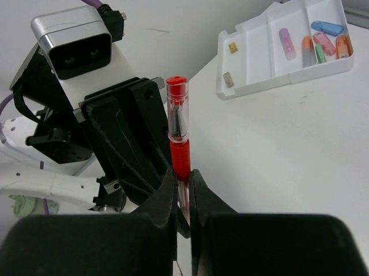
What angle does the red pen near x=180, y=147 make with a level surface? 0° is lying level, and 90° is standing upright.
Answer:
56 degrees.
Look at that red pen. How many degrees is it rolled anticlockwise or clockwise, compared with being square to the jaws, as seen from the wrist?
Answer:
Anticlockwise by 1 degree.
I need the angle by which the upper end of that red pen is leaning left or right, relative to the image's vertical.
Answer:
Left by 4 degrees.
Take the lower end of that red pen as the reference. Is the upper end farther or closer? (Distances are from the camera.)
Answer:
Closer.
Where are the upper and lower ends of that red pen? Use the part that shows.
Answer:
x=175, y=76 and x=185, y=220
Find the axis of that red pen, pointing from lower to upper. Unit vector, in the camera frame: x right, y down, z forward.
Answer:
x=-0.03, y=-0.72, z=-0.70
